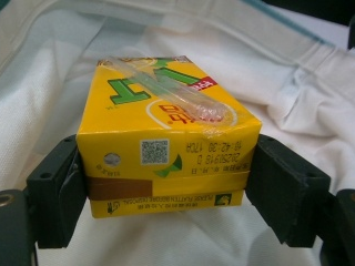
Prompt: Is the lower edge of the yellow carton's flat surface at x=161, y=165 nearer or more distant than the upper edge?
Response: More distant

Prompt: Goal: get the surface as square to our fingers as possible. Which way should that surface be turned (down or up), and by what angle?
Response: Turn it 5° up

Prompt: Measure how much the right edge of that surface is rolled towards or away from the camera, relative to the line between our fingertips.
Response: 3° away from the camera

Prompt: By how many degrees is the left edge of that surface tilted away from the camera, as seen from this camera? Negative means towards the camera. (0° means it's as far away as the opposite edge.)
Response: -8

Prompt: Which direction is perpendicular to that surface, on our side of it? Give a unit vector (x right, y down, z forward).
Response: (0.18, 0.41, -0.89)

